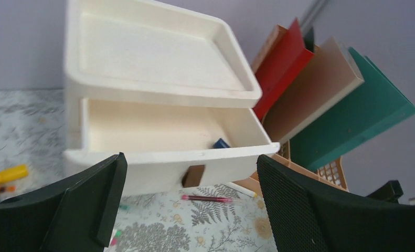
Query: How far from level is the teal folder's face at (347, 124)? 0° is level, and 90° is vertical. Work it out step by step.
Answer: Normal (right, down, forward): [-0.85, -0.39, -0.35]
Up: [0.40, -0.66, -0.64]
Result: 82°.
